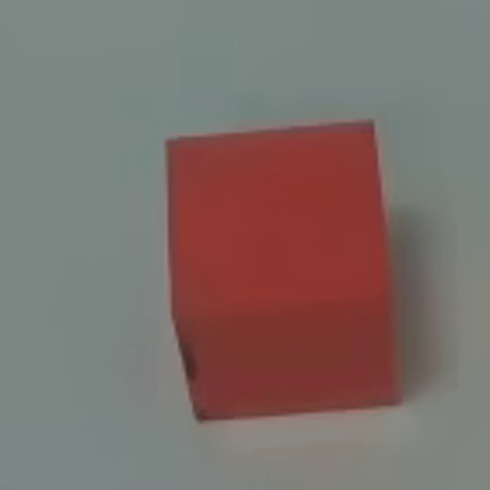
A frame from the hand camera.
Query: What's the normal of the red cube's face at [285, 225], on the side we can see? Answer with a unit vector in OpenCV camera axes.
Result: (-0.07, -0.50, -0.86)
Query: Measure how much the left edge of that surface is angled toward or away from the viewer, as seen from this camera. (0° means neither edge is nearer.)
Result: 3 deg away from the viewer
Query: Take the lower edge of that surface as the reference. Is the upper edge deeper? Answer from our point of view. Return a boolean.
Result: true
